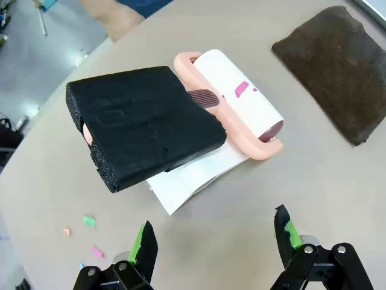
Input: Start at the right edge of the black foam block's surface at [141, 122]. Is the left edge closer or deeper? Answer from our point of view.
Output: closer
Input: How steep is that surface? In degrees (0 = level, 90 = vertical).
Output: 42 deg
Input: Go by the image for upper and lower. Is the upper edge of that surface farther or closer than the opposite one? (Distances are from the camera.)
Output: farther
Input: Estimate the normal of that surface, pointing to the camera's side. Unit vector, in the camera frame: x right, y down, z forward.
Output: [0.41, -0.52, -0.75]
